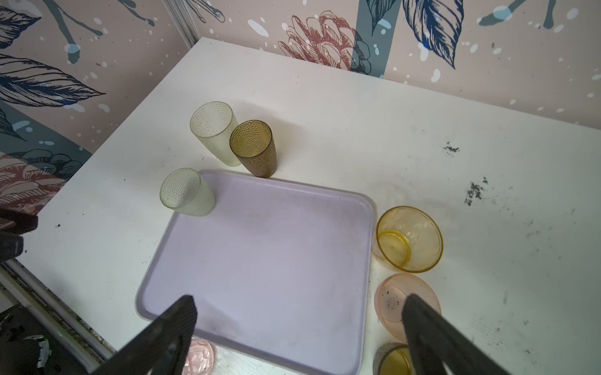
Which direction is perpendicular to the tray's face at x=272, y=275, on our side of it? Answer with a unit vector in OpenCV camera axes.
[-0.11, -0.42, -0.90]

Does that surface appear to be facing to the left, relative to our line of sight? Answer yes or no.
Yes

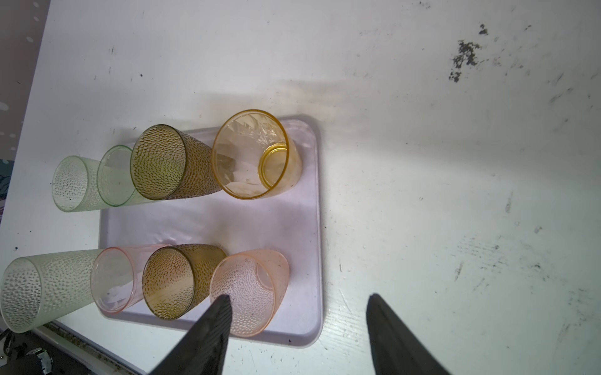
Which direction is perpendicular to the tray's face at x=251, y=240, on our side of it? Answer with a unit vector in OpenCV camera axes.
[-0.27, -0.07, -0.96]

